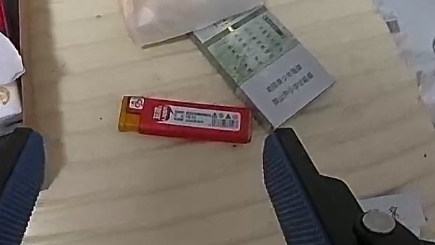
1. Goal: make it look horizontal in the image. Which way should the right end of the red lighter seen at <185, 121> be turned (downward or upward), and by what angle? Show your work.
Ends: right <252, 129>; left <119, 111>
Result: Turn it 7 degrees up.
